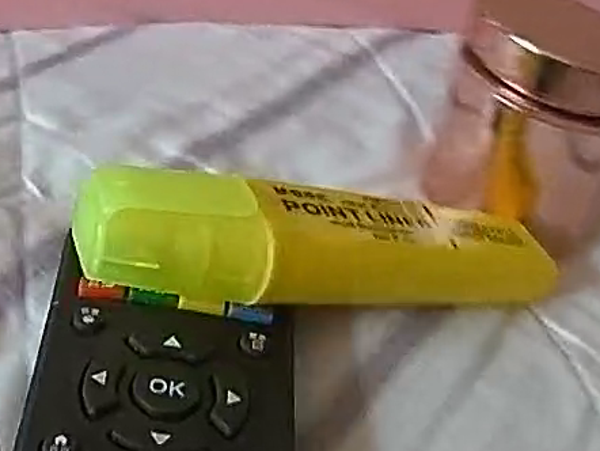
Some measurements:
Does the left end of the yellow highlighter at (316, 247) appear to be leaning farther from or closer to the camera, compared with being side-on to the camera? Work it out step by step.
Ends: left (70, 228); right (559, 273)
Axis, right to left (right, down, forward): [-0.83, -0.08, -0.55]
Result: closer
